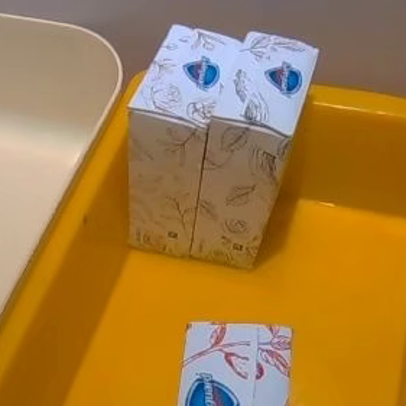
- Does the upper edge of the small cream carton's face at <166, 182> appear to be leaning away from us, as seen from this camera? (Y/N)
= N
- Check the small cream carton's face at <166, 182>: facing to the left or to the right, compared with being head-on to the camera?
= left
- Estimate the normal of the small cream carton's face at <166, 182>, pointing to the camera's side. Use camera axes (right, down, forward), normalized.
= x=-0.25, y=0.72, z=-0.65
